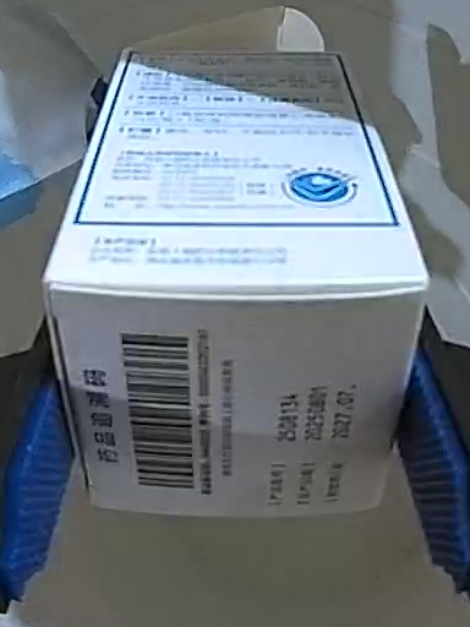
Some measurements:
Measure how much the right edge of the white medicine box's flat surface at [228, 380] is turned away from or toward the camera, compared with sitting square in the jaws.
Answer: 0°
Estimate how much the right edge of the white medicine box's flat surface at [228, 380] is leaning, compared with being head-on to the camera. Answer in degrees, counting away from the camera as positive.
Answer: -1
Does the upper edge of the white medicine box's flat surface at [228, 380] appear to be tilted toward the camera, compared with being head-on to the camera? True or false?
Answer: true
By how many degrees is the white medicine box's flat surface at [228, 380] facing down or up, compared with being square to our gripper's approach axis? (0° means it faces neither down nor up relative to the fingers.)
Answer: 12° down
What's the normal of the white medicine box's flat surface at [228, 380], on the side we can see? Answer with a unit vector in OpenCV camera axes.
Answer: x=-0.01, y=0.67, z=-0.75
